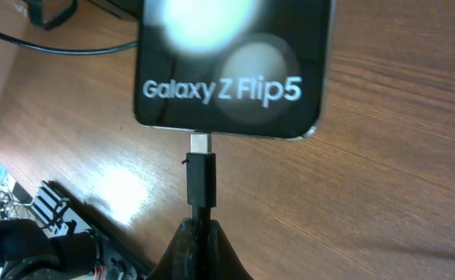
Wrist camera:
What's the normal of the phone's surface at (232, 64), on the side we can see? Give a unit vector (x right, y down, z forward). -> (-0.40, -0.01, -0.92)
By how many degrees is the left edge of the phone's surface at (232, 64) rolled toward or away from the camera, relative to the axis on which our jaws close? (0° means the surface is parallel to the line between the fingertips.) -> 29 degrees away
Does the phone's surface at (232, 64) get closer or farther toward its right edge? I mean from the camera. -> closer
